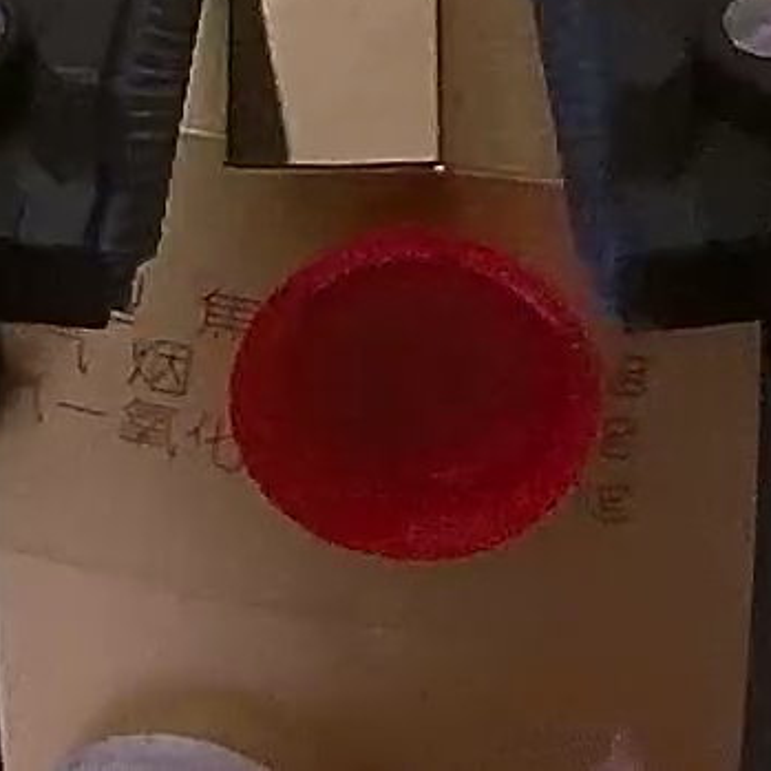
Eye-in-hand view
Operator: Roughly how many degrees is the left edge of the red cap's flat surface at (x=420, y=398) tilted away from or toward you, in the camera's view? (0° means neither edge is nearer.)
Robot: 7 degrees away
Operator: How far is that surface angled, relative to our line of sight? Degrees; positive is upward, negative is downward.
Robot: -8
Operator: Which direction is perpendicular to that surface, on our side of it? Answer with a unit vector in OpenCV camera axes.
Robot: (-0.14, 0.13, -0.98)
